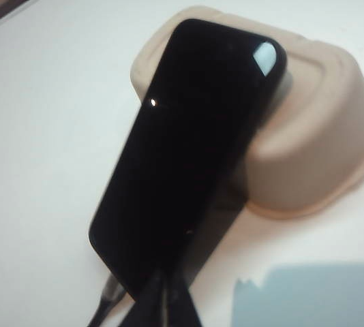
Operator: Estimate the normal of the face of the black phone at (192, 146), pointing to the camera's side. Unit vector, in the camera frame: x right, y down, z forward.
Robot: (-0.56, -0.07, -0.83)
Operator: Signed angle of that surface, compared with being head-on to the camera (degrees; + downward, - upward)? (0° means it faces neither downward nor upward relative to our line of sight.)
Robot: -8
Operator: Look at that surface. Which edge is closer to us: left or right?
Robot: Right.
